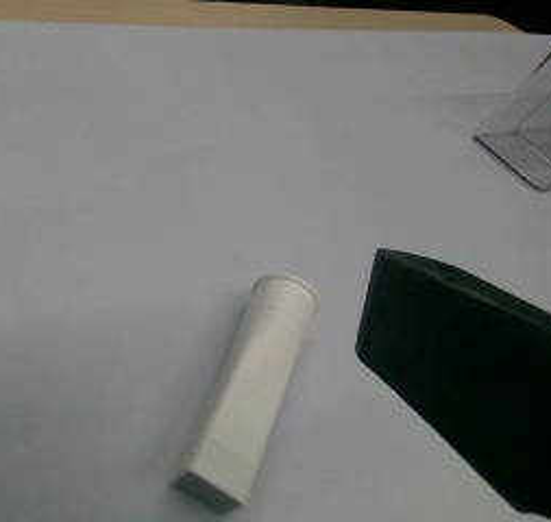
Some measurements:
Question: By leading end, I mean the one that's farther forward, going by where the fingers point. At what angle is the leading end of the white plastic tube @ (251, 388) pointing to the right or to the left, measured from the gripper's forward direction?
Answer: 31 degrees right.

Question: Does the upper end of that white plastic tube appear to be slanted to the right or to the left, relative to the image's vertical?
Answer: Right.

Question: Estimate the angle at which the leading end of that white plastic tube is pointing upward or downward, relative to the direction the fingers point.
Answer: 32 degrees up.

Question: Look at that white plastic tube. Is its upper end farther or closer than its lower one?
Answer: Farther.

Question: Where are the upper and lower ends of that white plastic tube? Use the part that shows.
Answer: (289, 275) and (211, 508)

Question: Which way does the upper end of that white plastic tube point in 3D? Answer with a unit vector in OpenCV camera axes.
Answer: x=0.23, y=-0.67, z=0.70

